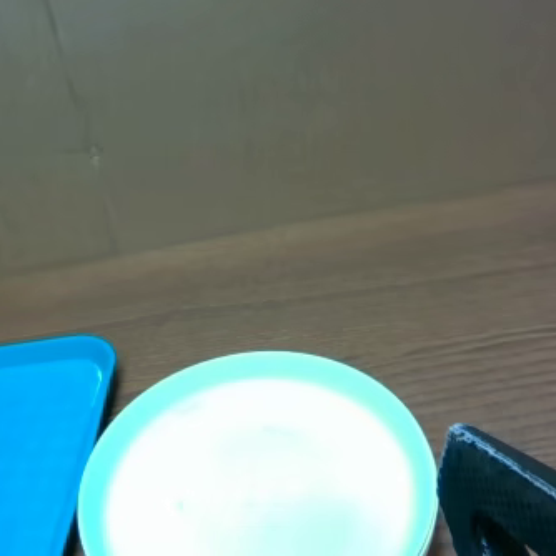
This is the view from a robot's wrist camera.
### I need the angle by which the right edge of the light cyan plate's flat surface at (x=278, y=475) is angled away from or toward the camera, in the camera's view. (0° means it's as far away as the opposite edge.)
7 deg toward.

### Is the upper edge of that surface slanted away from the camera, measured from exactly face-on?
Yes.

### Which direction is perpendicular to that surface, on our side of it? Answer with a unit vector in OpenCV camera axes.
(-0.11, -0.85, -0.51)

